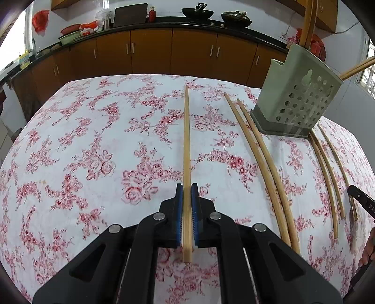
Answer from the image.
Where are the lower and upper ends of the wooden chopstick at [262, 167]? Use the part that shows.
[287, 247] and [224, 93]
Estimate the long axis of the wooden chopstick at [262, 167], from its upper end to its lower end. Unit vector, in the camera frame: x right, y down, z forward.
(0.11, 0.79, -0.61)
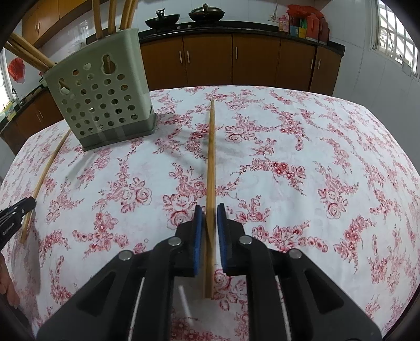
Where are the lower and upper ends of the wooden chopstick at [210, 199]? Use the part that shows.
[208, 298] and [212, 99]
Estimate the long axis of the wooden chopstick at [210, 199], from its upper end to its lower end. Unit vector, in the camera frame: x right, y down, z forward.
(-0.02, 0.76, -0.65)
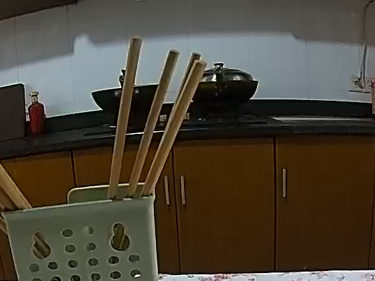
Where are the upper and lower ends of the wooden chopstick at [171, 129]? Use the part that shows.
[201, 60] and [143, 200]
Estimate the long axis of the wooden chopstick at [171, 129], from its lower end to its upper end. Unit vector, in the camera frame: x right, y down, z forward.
(0.37, -0.86, -0.35)
